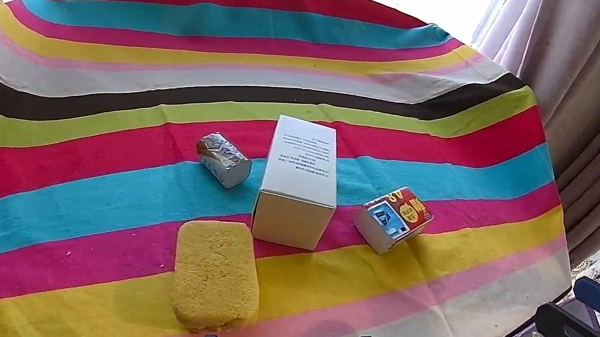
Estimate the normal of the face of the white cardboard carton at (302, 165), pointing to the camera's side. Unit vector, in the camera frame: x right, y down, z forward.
[0.26, -0.72, -0.64]
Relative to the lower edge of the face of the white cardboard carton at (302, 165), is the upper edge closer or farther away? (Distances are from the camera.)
farther away
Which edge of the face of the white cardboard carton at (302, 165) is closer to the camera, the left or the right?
the left edge
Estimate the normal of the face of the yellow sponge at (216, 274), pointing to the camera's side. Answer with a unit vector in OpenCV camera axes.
[0.26, -0.73, -0.63]
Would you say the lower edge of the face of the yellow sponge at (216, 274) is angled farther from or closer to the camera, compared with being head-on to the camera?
closer to the camera
